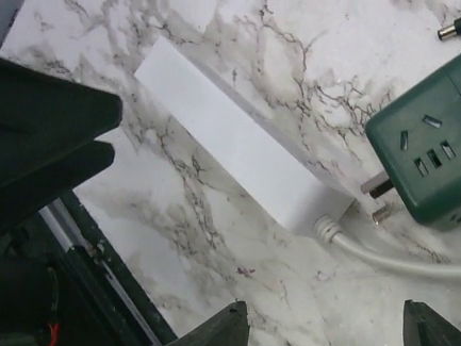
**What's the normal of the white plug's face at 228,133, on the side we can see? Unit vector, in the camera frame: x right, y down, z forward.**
x=-0.61, y=-0.24, z=-0.76

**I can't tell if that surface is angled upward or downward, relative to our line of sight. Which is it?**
up

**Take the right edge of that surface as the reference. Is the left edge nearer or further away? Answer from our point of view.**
further away

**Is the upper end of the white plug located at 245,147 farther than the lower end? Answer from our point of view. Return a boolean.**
true

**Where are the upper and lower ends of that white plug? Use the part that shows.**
148,49 and 327,230

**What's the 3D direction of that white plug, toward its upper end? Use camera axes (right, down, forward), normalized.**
x=-0.54, y=-0.59, z=0.60

